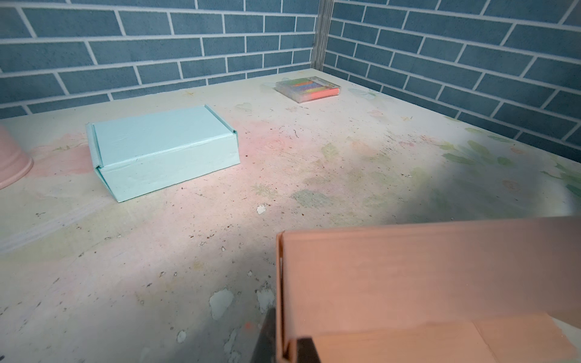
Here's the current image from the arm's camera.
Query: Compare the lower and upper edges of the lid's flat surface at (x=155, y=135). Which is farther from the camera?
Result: The upper edge
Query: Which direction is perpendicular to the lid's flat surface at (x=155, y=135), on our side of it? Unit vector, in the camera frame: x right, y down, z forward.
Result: x=0.11, y=-0.77, z=-0.62
